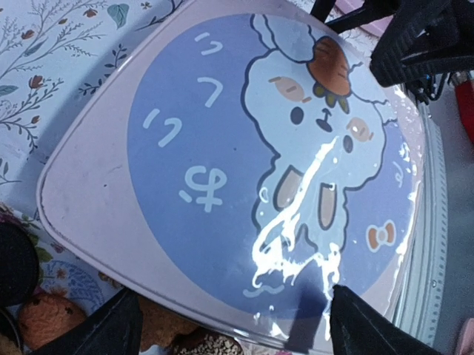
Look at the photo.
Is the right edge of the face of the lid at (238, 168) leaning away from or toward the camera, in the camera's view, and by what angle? away from the camera by 19°
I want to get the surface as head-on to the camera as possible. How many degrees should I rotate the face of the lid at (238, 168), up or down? turn it down by 15°
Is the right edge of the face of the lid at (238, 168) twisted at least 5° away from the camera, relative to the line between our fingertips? yep
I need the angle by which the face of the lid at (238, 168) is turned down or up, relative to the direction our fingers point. up by 39°
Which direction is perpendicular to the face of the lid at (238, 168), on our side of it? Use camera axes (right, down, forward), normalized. [0.32, -0.22, -0.92]
